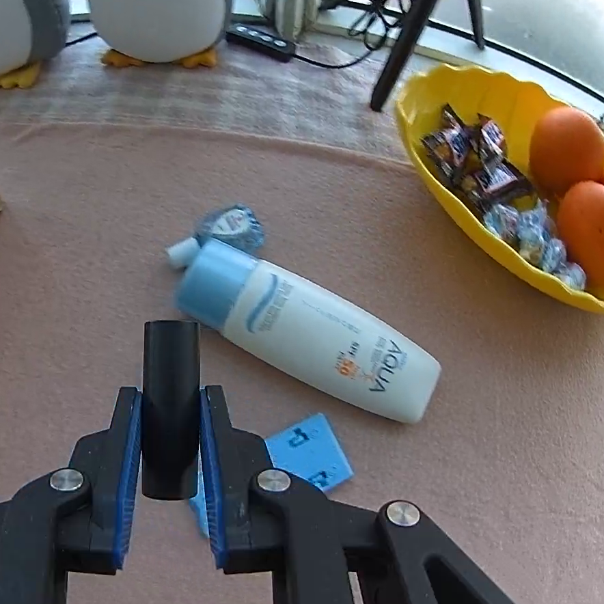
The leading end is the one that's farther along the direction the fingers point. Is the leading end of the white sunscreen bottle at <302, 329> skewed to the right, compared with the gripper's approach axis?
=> no
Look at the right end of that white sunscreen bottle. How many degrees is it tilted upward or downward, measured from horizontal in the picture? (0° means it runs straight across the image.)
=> 29° downward
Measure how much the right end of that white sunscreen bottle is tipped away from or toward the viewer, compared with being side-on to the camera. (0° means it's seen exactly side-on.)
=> 5° away from the viewer
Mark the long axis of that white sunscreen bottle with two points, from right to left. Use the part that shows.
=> <430, 403> and <171, 257>
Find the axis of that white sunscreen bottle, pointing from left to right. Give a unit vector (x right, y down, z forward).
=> (0.88, 0.48, 0.05)
